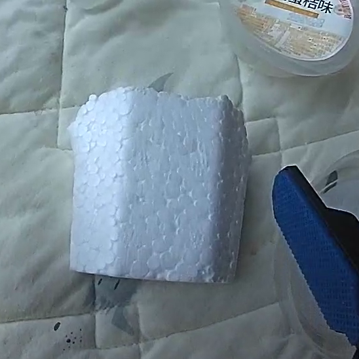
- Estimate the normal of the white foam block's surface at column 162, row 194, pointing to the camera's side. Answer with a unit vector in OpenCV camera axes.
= (0.20, -0.12, -0.97)
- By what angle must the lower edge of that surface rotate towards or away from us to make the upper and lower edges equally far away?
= turn it away from us by 5 deg
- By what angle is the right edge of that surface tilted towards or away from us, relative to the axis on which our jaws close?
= away from us by 4 deg
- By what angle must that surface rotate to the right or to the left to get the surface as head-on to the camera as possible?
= turn it to the left by 10 deg
